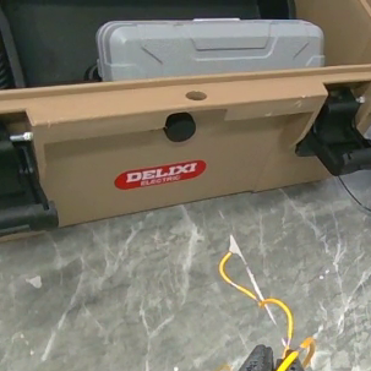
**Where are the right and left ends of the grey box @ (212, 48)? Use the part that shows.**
(323, 46) and (95, 51)

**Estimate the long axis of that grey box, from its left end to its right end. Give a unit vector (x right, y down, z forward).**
[0.92, -0.16, 0.35]

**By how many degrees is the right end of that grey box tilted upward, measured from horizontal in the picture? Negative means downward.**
1

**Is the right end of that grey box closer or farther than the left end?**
Farther

